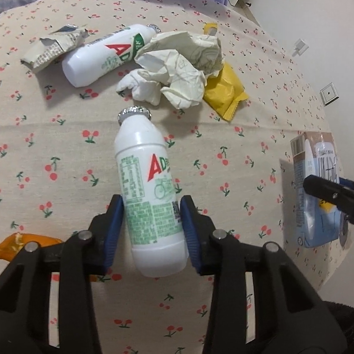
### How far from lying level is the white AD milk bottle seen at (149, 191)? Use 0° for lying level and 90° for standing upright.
0°

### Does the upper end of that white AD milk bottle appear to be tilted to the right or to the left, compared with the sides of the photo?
Left

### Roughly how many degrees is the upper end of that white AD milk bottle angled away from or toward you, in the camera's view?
9° away

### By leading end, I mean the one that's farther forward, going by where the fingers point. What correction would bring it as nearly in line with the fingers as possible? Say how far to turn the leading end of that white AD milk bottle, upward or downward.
Turn it 56° down

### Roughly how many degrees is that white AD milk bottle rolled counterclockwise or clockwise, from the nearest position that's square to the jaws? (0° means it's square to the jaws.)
12° CCW

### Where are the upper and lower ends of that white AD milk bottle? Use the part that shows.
(135, 105) and (165, 276)

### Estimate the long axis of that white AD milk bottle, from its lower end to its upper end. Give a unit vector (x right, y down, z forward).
x=-0.20, y=-0.96, z=0.17

